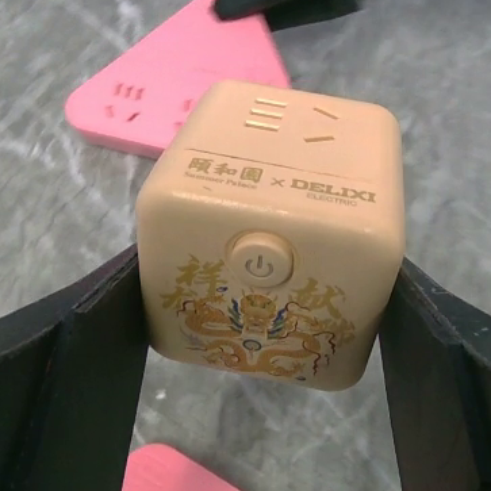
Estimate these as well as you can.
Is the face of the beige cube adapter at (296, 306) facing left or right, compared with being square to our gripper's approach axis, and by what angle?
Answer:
6° left
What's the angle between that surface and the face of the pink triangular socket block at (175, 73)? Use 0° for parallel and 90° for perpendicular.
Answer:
48°
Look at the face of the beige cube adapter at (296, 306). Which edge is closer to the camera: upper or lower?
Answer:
upper
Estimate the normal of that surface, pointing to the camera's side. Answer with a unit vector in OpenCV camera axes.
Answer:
(-0.17, 0.62, -0.77)
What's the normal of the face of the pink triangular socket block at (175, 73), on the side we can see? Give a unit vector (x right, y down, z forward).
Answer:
(-0.08, -0.16, -0.98)
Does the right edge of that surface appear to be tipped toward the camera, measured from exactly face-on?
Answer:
yep
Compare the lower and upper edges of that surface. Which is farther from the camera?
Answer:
upper
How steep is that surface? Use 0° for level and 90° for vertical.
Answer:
18°
